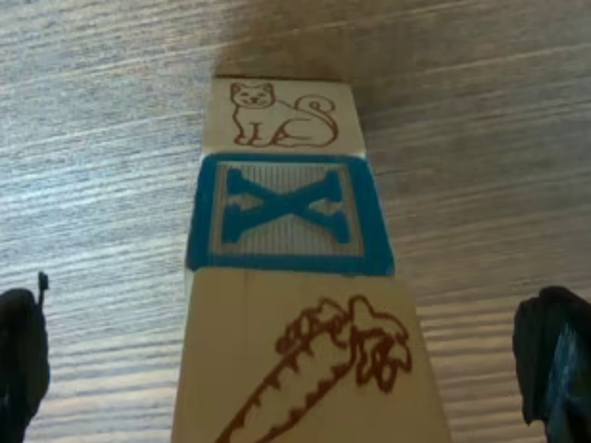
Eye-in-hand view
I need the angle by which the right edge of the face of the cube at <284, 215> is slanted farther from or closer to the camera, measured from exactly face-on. farther by 4°
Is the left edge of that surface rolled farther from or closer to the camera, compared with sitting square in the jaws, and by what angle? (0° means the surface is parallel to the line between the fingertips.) closer by 3°
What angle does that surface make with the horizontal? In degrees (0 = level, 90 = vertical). 86°
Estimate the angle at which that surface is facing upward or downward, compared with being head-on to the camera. up by 47°
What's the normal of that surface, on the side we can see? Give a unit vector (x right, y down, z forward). [0.06, -0.72, -0.69]
